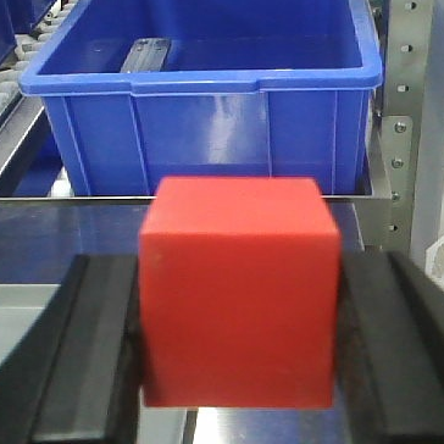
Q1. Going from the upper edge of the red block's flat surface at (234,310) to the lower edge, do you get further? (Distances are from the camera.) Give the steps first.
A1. Normal (right, down, forward): (0.08, 0.54, -0.84)
Result: Yes.

